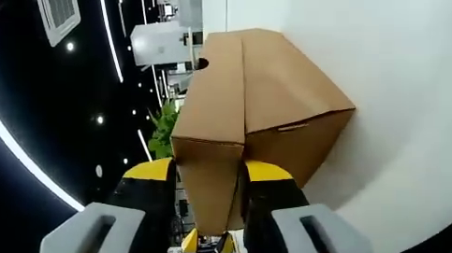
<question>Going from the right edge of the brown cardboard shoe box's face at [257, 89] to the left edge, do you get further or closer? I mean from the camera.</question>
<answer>Closer</answer>
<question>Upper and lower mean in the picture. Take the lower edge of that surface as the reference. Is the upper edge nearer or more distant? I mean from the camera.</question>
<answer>More distant</answer>
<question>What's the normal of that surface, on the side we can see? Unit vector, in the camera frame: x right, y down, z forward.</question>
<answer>x=0.07, y=-0.67, z=-0.74</answer>
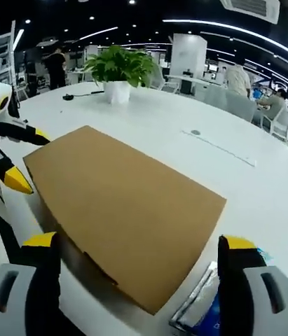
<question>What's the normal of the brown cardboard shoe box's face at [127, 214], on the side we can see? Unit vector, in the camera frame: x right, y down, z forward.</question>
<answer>x=0.08, y=-0.76, z=-0.65</answer>
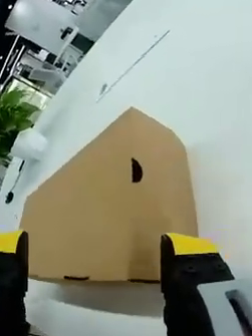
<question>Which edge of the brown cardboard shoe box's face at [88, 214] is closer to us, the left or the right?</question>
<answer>The right edge</answer>
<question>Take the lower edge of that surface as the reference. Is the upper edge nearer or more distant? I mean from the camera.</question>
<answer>More distant</answer>
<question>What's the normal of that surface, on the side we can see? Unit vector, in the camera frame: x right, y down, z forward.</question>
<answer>x=-0.75, y=-0.36, z=-0.55</answer>
